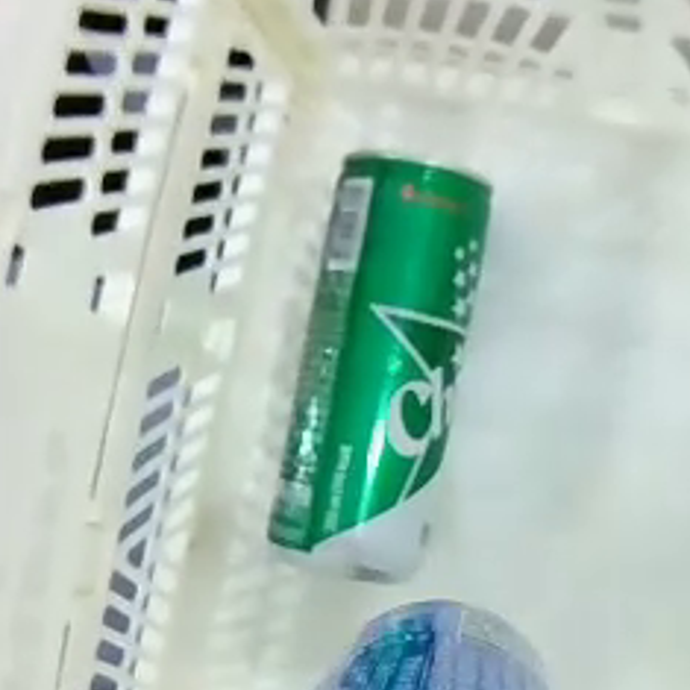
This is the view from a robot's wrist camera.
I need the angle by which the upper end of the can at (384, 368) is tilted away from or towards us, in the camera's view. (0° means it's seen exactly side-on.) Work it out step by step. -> Ends: upper (427, 163); lower (342, 574)
Axis, lower to upper (right, down, forward): x=0.20, y=-0.97, z=0.10
Result: 5 degrees away from us
